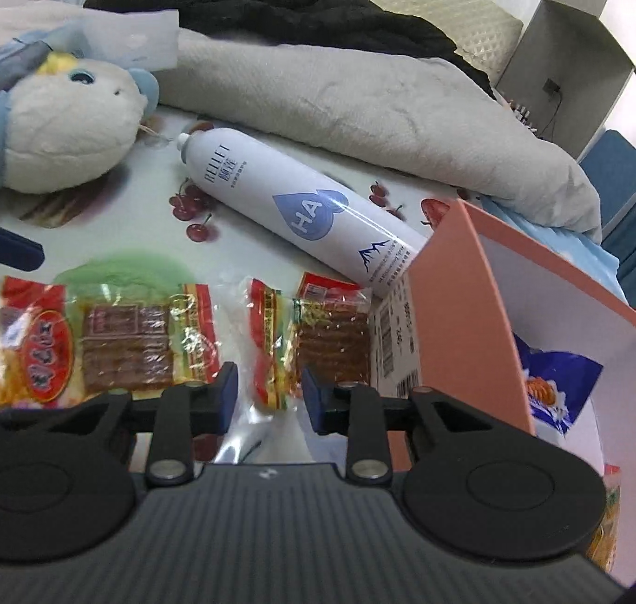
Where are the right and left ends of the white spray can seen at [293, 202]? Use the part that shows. [404, 274] and [178, 137]
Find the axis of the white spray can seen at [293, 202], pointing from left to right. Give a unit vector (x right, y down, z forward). [0.83, 0.55, 0.01]
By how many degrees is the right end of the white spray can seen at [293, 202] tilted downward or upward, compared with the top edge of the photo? downward by 31°
